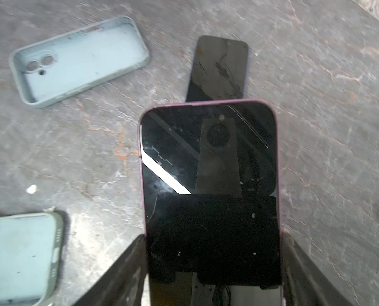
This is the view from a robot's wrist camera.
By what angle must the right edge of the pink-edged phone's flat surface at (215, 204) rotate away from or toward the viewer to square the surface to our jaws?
turn it 3 deg away from the viewer

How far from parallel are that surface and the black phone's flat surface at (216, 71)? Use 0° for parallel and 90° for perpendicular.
15 deg

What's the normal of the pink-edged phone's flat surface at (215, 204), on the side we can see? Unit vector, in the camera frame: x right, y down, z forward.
x=-0.17, y=0.04, z=-0.98

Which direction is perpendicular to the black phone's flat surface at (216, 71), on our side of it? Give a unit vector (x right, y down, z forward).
x=-0.10, y=-0.21, z=-0.97

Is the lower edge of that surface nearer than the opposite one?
yep

